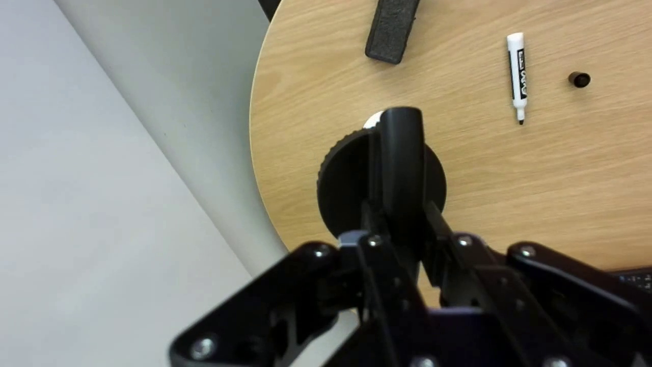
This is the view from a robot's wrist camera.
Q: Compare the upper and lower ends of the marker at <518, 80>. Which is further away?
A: the lower end
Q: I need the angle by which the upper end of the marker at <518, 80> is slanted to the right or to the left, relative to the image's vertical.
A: 4 deg to the left
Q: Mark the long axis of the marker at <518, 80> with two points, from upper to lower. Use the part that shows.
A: <514, 33> and <521, 124>
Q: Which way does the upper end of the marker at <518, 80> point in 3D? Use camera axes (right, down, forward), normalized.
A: [-0.27, -0.89, -0.38]
